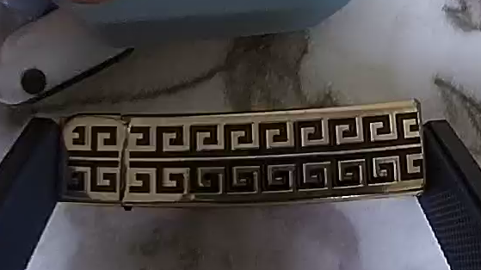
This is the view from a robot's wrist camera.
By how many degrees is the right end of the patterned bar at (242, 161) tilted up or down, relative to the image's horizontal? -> Up by 3 degrees
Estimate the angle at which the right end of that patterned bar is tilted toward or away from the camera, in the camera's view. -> Toward the camera by 3 degrees
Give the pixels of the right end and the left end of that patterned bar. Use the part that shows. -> (424, 145) and (59, 162)
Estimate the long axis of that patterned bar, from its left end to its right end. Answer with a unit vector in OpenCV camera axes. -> [1.00, -0.05, -0.05]
